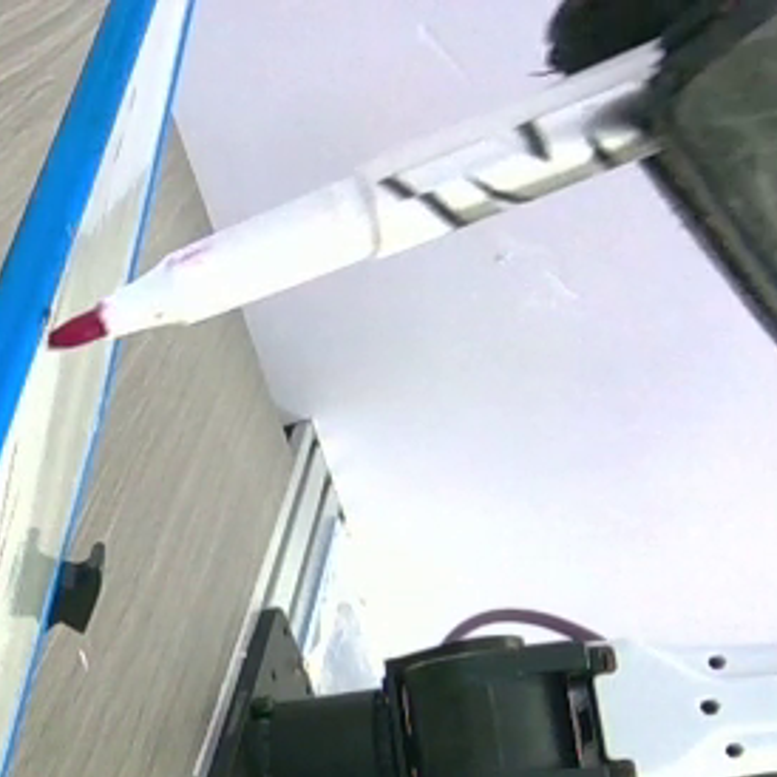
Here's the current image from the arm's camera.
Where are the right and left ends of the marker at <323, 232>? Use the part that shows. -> <670, 92> and <47, 342>
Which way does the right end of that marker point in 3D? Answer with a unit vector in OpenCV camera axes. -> [0.94, -0.31, 0.12]
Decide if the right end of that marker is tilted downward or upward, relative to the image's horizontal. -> Upward.
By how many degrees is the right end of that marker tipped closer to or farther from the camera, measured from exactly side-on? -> 6° farther from the camera.
